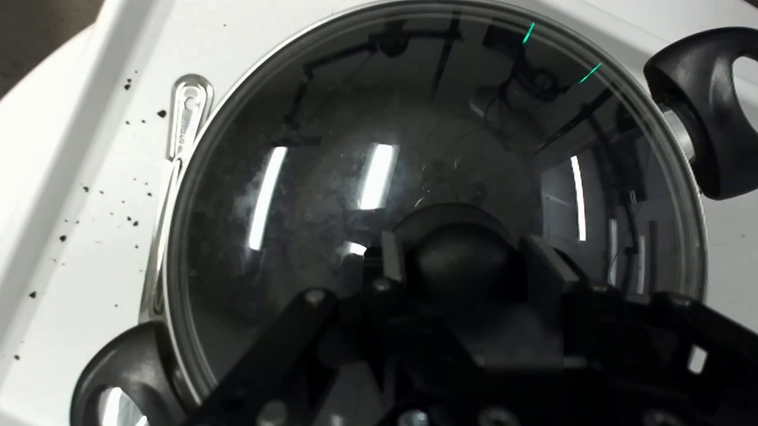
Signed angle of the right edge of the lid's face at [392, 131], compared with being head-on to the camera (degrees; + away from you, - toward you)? 3
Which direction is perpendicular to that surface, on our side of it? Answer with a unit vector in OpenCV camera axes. [0.01, -0.04, -1.00]
